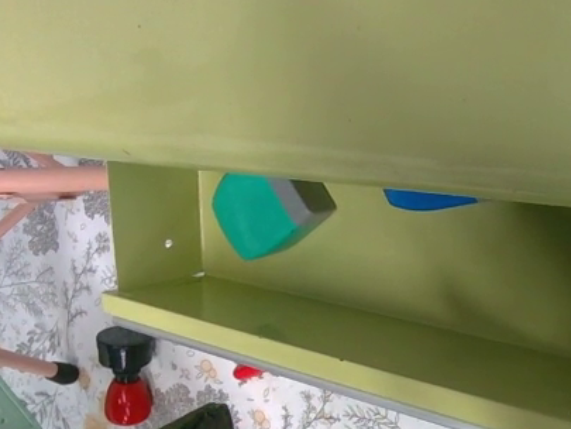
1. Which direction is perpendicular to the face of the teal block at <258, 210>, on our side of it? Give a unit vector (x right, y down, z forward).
[-0.64, 0.12, -0.76]
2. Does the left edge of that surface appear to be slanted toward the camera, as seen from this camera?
no
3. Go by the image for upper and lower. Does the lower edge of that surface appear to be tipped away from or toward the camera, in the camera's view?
away
